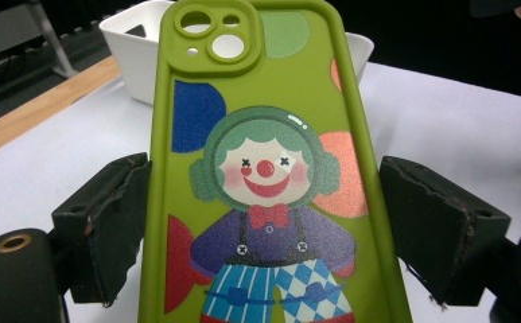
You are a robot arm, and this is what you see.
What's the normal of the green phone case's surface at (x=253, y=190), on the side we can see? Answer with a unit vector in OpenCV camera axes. [0.09, -0.35, -0.93]
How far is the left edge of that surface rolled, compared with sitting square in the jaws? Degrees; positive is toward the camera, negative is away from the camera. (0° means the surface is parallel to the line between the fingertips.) 1
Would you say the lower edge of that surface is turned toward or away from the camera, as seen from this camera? toward
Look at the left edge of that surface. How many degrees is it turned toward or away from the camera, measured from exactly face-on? 4° toward
